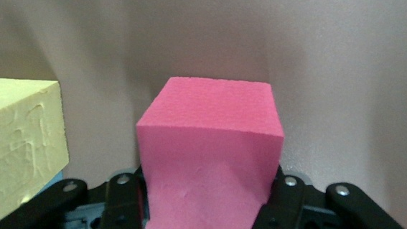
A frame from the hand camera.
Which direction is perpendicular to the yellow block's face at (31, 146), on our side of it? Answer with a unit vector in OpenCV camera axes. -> x=0.99, y=0.07, z=-0.15
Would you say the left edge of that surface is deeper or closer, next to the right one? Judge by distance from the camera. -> closer
